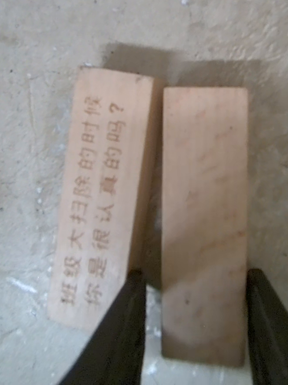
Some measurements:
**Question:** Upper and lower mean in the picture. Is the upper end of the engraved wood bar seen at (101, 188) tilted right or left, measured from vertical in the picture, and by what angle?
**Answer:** 9° right

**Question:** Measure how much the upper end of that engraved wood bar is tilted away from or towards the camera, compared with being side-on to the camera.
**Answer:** 20° towards

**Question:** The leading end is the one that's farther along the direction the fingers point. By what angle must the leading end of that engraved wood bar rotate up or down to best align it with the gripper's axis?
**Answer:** turn it 66° down

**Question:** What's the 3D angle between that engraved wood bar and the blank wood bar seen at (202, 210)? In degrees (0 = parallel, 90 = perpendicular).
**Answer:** 12°

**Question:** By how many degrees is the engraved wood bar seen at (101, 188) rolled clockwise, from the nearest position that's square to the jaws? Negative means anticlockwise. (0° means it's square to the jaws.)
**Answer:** 12

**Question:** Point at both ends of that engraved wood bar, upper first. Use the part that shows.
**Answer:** (119, 70) and (78, 329)

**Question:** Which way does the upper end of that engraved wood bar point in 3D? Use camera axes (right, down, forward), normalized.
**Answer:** [0.15, -0.94, -0.30]

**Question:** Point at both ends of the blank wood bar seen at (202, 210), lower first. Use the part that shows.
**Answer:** (206, 367) and (200, 85)

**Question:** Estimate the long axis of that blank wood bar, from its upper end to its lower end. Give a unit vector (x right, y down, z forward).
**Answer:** [0.04, 0.97, 0.23]

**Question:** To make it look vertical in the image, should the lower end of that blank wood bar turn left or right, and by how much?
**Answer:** turn it 1° left

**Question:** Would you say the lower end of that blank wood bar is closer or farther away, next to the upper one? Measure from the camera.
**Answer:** farther away

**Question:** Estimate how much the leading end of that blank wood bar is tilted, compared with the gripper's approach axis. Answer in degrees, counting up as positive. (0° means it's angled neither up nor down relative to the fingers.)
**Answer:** 64

